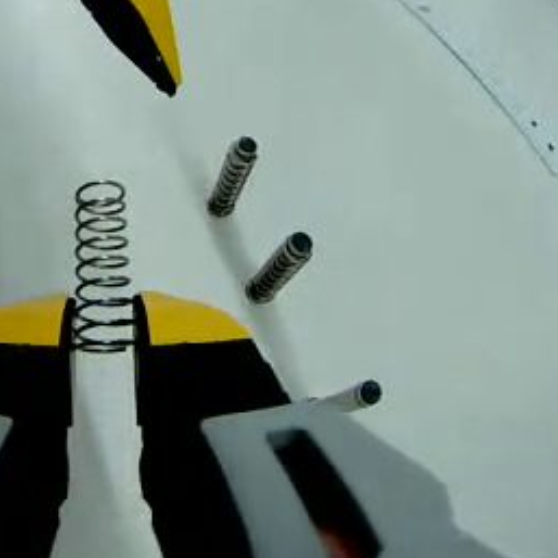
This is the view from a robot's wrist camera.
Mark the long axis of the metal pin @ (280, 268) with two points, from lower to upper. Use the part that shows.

(252, 299) and (308, 235)

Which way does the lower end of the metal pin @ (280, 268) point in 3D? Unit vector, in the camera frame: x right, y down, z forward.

[-0.37, 0.41, 0.84]

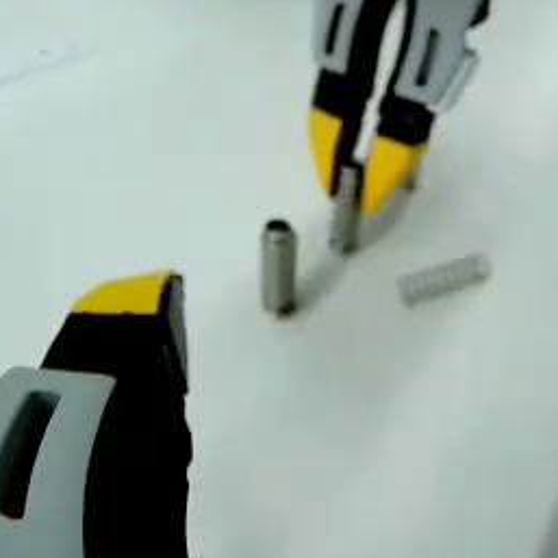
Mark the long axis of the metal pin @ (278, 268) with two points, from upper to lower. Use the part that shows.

(280, 220) and (277, 315)

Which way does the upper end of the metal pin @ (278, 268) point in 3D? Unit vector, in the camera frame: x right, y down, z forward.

[0.03, -0.64, -0.77]

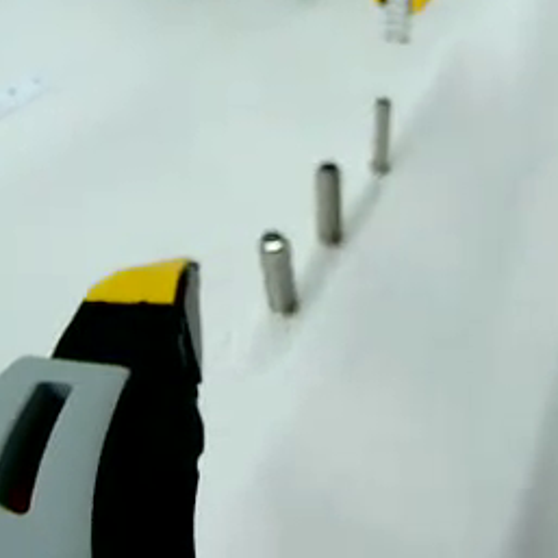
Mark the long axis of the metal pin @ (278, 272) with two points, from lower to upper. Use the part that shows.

(285, 314) and (271, 231)

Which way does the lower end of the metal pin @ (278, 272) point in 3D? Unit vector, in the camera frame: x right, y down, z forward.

[0.08, 0.61, 0.79]

